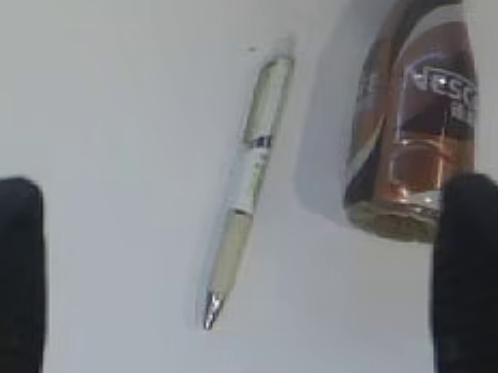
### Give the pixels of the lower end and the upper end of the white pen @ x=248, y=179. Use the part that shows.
x=209, y=330 and x=285, y=36

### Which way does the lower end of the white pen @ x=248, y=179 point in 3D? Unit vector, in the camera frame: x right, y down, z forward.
(-0.25, 0.94, -0.25)

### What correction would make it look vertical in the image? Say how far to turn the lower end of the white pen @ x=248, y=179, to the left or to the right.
turn it right by 15°

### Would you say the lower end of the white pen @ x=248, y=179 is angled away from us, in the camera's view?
no

